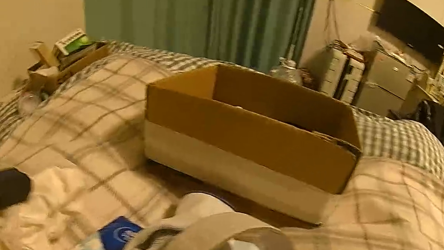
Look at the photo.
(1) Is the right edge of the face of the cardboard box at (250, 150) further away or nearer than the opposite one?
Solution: nearer
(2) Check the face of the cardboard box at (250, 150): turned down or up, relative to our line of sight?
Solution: down
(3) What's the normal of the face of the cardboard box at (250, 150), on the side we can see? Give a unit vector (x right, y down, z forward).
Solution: [-0.37, 0.30, -0.88]
